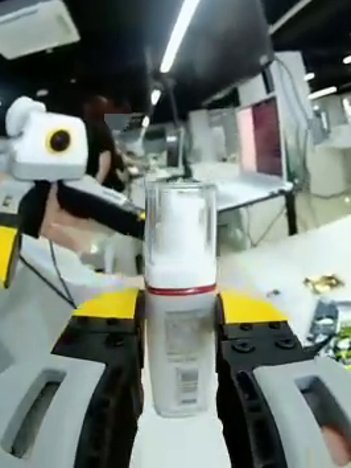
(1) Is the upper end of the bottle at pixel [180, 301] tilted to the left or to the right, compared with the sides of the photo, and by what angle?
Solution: 0 degrees
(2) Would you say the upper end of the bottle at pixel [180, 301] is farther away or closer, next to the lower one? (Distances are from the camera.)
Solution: closer
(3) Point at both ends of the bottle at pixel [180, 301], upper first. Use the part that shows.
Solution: [179, 183] and [181, 417]
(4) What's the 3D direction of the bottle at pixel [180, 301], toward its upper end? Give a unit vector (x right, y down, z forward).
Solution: x=0.00, y=-0.99, z=-0.16
